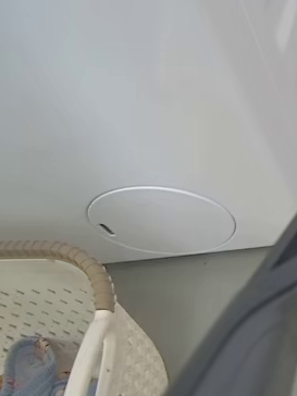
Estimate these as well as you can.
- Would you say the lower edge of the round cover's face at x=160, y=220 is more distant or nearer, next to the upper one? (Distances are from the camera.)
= More distant
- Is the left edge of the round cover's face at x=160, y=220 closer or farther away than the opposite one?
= Farther away
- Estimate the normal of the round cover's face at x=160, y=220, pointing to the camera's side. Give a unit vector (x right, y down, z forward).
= x=-0.19, y=0.84, z=-0.51
